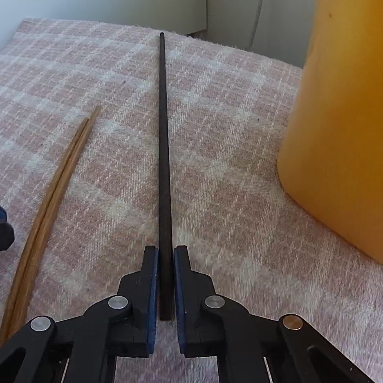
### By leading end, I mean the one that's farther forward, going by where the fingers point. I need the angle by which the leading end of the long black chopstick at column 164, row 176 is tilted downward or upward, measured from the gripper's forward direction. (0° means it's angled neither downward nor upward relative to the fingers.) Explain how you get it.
Ends: upper column 161, row 32; lower column 167, row 320
Axis, lower to upper (right, down, forward): x=-0.06, y=-0.90, z=0.44
Fingers: x=-0.10, y=-0.27, z=0.96
Result: up by 48°

